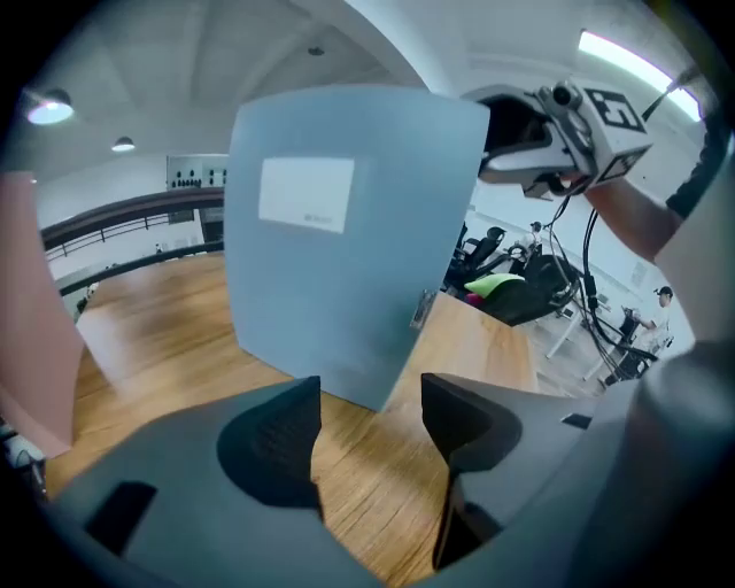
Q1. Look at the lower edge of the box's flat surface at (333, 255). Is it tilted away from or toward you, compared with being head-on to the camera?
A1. away from me

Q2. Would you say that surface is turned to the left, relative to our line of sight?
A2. yes

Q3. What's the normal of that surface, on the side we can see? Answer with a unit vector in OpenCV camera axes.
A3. (-0.26, 0.39, -0.89)

